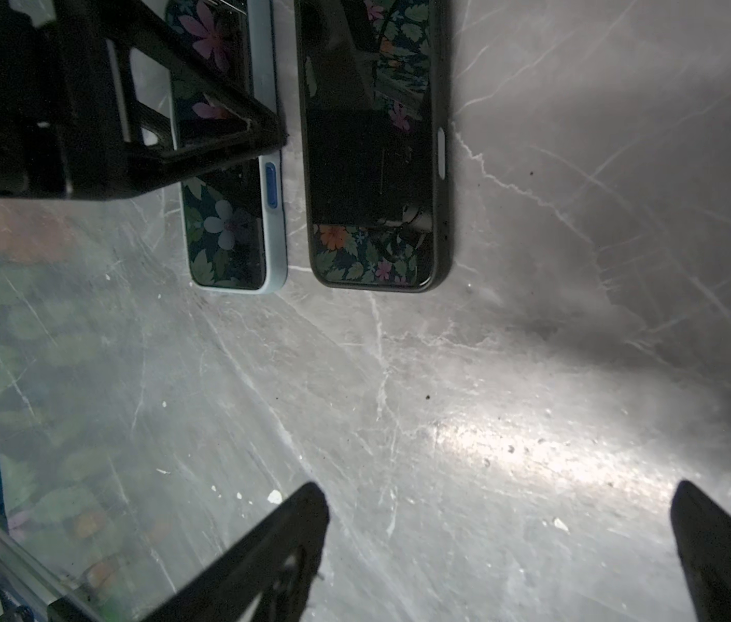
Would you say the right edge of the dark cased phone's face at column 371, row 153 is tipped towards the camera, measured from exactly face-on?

Yes.

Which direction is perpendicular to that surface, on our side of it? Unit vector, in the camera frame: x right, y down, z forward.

(-0.65, 0.14, -0.74)

